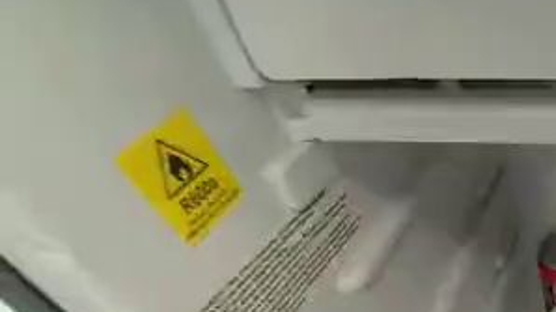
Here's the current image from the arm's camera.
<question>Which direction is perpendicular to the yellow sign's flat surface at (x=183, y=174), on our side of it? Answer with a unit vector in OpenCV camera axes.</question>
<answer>(0.74, -0.04, -0.67)</answer>
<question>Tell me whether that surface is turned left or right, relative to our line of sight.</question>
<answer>Right</answer>
